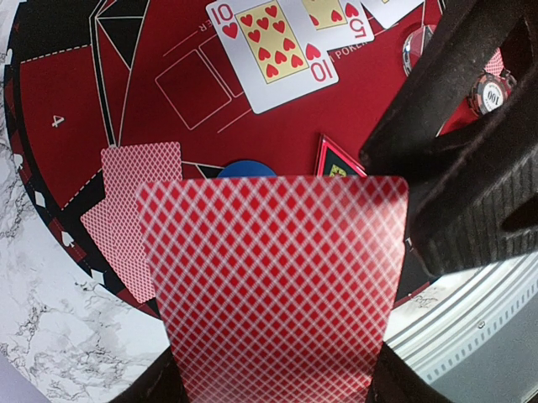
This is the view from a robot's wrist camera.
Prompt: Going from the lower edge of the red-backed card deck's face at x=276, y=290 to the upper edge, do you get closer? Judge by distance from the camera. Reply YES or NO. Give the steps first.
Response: Normal (right, down, forward): x=-0.01, y=0.25, z=-0.97
Result: YES

